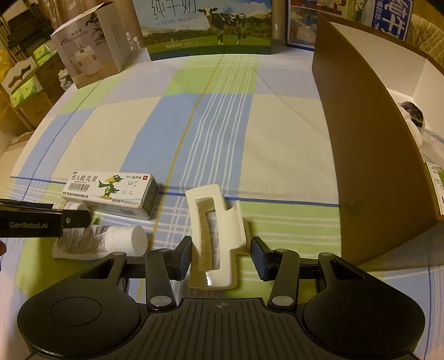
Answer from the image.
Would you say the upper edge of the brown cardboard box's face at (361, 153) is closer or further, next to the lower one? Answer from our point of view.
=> further
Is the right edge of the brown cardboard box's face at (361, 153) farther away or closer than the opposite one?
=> closer
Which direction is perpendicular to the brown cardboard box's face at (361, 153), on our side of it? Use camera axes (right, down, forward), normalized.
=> (-0.97, -0.08, 0.22)
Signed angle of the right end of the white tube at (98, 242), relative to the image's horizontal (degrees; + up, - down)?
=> 6
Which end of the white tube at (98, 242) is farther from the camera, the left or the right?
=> the left end
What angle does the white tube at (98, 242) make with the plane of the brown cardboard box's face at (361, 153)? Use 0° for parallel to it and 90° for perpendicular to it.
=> 72 degrees
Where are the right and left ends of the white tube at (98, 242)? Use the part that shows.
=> (147, 236) and (50, 247)
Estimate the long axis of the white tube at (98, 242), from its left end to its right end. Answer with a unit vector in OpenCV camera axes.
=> (0.95, -0.23, -0.21)
